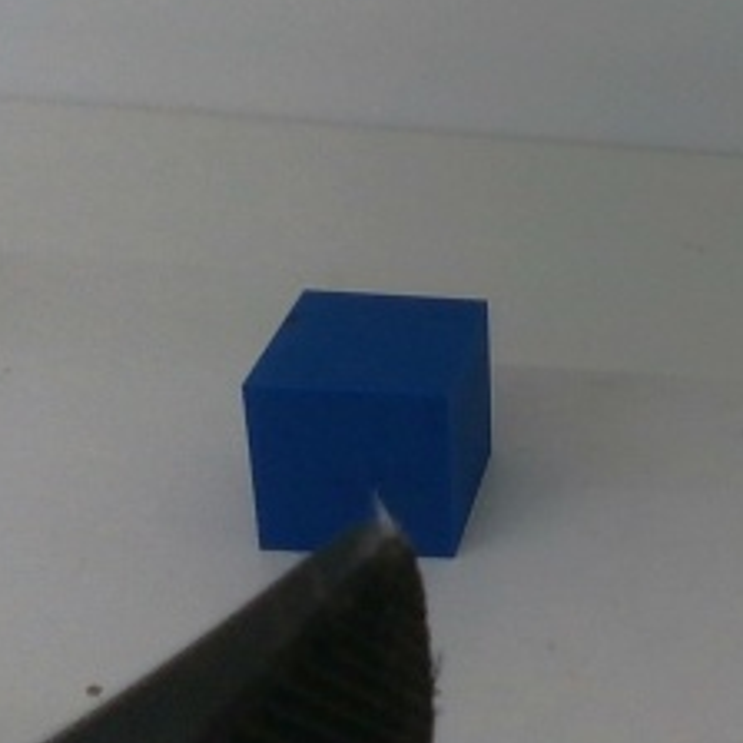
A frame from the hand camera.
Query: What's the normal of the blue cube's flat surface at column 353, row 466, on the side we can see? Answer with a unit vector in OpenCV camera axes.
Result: [-0.23, 0.54, -0.81]
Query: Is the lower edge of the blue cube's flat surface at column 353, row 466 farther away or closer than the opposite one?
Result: Farther away
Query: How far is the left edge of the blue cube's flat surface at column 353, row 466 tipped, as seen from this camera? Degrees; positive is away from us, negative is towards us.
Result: 17
